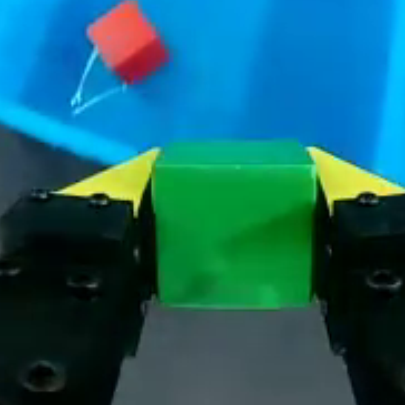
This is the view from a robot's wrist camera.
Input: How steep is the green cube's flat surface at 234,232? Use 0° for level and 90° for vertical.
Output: 19 deg
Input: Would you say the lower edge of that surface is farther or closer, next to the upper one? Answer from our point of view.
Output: farther
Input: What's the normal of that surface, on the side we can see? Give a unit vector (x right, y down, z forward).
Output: (-0.06, 0.21, -0.98)
